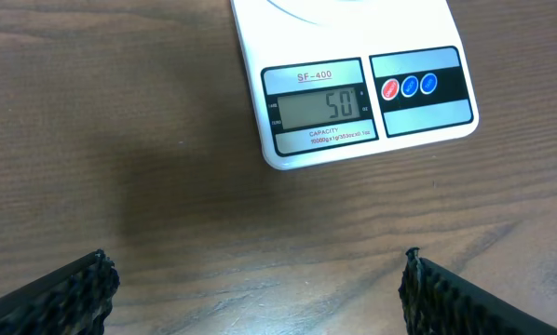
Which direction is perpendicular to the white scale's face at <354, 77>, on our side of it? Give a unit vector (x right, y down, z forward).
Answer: [0.20, -0.12, -0.97]
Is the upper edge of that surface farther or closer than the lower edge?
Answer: farther
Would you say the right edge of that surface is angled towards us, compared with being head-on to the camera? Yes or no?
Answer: no
